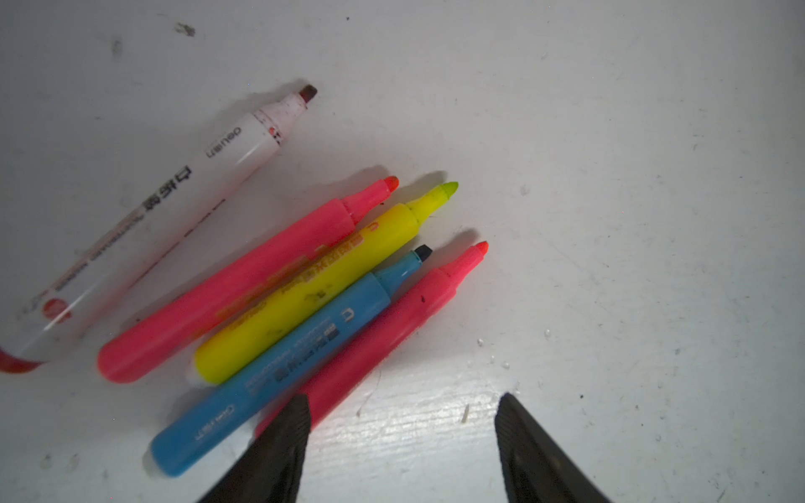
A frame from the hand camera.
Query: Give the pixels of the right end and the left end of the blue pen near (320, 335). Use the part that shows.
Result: (428, 246) and (158, 467)
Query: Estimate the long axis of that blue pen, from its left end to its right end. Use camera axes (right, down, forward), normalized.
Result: [0.79, -0.59, 0.19]
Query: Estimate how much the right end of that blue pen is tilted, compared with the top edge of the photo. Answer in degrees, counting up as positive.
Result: 39
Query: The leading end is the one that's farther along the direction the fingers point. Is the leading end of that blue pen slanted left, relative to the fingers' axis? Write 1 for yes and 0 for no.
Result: 0
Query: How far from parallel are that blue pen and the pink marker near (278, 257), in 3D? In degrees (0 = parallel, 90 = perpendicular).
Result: 3°
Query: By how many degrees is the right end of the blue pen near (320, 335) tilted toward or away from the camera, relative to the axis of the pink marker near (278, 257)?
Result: 1° toward
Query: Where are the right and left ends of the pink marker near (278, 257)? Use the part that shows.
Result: (397, 179) and (101, 372)
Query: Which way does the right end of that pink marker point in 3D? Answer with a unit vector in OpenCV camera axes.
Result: [0.81, -0.55, 0.20]
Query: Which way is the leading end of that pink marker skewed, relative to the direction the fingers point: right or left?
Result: right
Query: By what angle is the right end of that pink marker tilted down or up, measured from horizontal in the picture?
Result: 33° up
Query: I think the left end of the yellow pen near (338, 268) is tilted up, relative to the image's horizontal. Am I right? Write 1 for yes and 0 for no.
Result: 0
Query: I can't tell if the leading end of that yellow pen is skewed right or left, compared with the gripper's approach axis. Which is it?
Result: right
